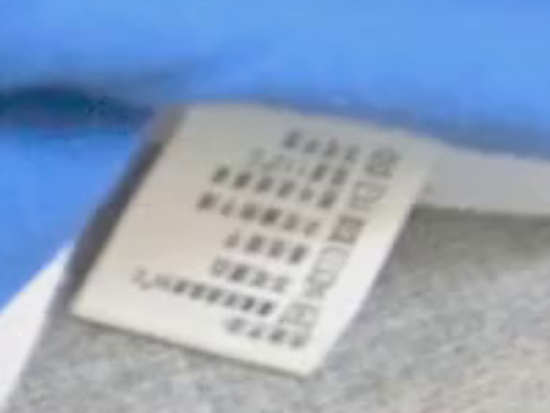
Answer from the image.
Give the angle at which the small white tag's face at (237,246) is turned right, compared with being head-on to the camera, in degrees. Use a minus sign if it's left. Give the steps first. Normal (right, down, forward): (0.48, 0.10, -0.87)
Result: 28
